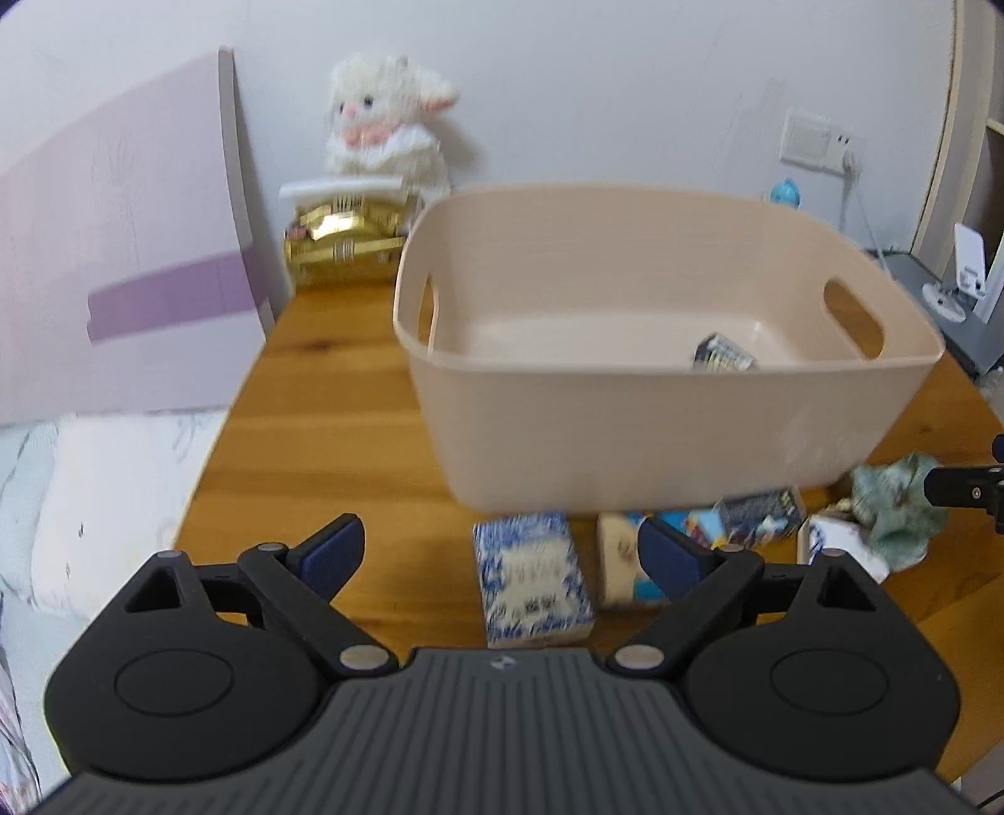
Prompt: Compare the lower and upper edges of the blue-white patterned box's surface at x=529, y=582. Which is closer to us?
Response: lower

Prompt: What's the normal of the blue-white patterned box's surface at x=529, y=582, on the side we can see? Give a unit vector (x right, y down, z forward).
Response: [-0.05, -0.71, -0.70]

